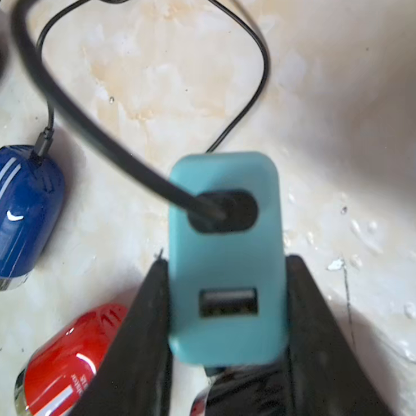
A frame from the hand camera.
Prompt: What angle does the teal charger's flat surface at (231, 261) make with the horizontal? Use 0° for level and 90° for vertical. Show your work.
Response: Normal (right, down, forward): (-0.09, 0.06, -0.99)
Up: (-0.50, 0.16, -0.85)
Result: 25 degrees

